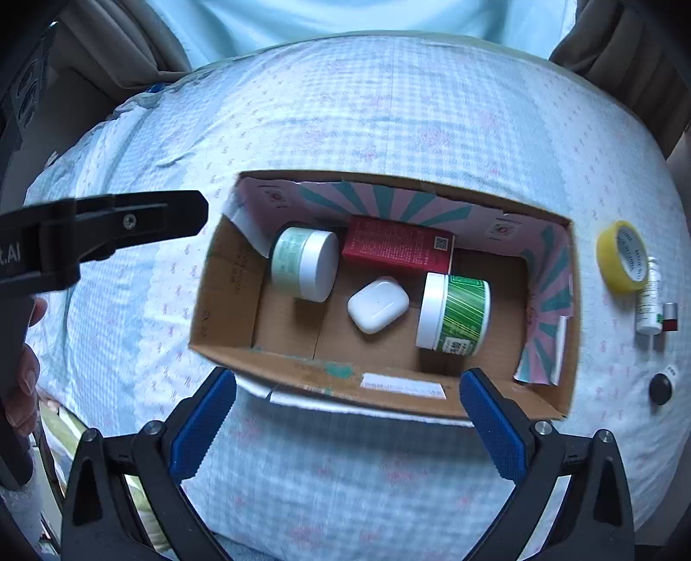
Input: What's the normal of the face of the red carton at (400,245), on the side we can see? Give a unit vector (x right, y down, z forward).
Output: (-0.17, -0.22, -0.96)
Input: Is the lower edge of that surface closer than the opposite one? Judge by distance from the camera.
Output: Yes
